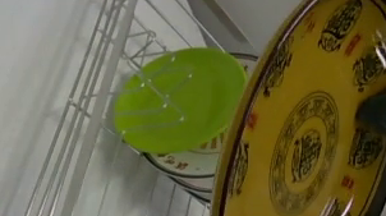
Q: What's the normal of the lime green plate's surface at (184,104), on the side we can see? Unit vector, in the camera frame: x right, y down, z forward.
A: x=-0.27, y=-0.53, z=-0.80
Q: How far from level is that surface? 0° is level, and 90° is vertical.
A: 67°
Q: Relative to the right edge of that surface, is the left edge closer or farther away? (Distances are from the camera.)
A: farther away
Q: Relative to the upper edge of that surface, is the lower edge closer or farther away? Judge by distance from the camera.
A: closer
